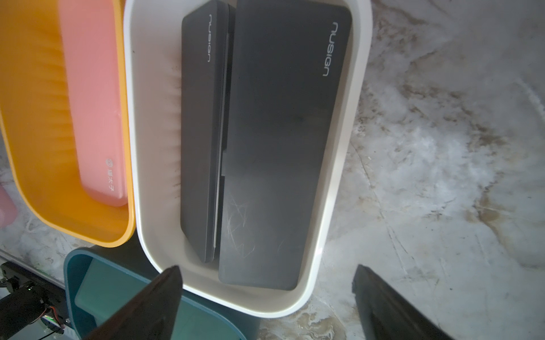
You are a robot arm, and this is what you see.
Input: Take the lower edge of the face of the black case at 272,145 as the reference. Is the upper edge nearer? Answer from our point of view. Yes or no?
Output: Yes.
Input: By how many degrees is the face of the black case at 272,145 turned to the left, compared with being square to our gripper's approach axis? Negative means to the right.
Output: 2
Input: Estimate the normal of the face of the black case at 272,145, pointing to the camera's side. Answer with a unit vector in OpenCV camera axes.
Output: (-0.02, 0.28, -0.96)
